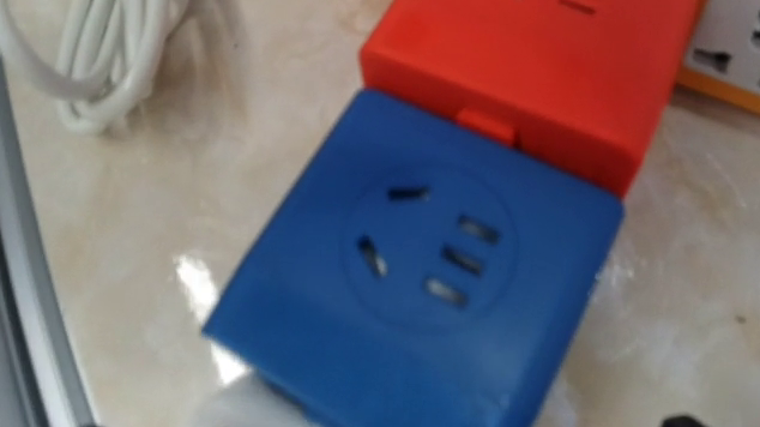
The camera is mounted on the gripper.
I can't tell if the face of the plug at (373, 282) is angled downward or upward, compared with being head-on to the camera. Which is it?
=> upward
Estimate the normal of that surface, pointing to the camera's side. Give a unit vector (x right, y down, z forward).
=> [-0.10, -0.39, -0.92]
